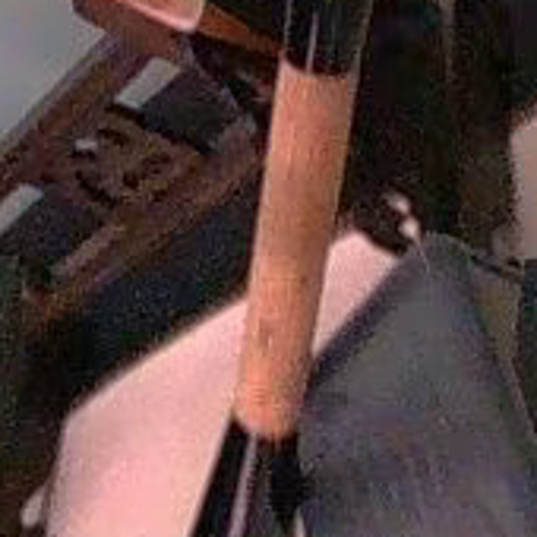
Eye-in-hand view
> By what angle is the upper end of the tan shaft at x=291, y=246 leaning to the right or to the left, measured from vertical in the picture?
Right by 8 degrees
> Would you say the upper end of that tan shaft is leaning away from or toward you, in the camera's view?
Toward
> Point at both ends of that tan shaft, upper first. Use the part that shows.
x=318, y=68 and x=263, y=437
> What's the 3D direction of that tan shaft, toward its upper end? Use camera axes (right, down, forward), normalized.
(0.11, -0.75, -0.65)
